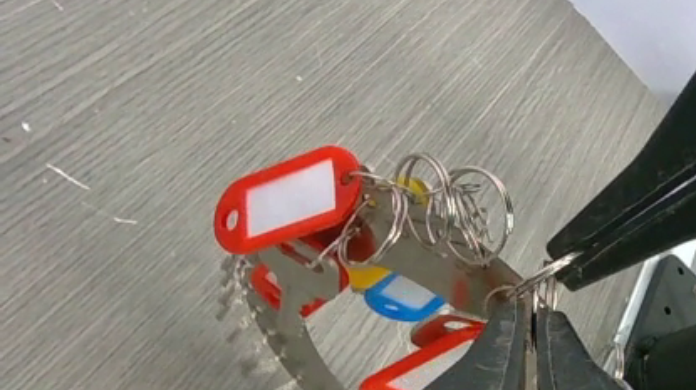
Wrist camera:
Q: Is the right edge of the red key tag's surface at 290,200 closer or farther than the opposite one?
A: closer
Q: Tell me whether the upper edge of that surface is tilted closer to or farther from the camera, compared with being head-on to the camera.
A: farther
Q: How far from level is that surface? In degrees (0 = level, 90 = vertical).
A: 58°
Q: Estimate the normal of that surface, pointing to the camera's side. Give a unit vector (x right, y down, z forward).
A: (-0.57, -0.36, -0.74)
